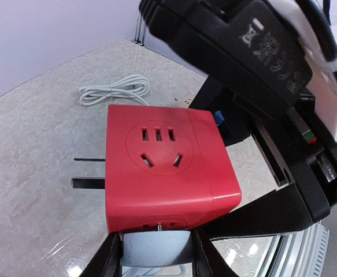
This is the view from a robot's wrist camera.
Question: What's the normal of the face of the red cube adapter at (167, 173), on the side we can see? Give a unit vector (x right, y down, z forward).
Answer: [0.18, -0.63, -0.76]

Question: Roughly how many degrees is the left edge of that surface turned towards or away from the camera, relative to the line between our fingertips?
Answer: towards by 8 deg

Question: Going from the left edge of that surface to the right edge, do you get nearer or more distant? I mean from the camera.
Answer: more distant

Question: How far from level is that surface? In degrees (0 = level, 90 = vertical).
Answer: 2 deg

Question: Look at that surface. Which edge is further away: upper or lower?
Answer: upper

